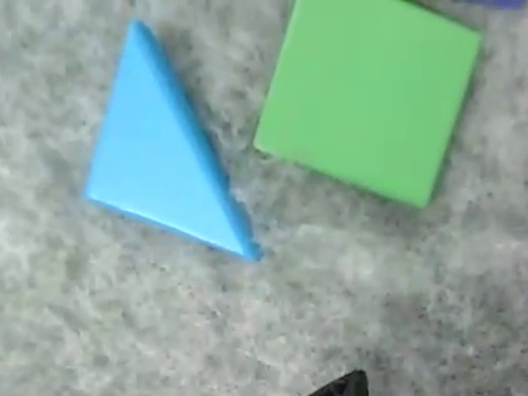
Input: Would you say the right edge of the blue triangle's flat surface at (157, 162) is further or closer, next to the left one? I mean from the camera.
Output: closer
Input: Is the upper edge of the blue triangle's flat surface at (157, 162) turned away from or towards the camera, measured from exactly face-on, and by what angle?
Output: 3° away
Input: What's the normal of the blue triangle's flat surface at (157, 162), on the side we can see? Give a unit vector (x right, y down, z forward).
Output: (-0.18, -0.01, -0.98)
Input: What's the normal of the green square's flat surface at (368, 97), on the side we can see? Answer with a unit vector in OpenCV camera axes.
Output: (-0.17, 0.00, -0.99)
